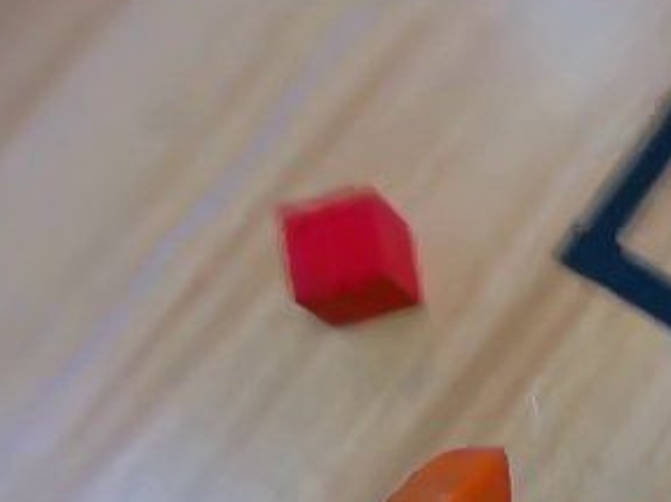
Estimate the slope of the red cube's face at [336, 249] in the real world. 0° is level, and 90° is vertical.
1 degree

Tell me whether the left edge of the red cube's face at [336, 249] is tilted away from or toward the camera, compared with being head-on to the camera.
Away from the camera

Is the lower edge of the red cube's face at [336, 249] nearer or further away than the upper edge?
Nearer

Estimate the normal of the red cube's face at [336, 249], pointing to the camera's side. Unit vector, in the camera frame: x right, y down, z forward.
[-0.44, -0.38, -0.82]

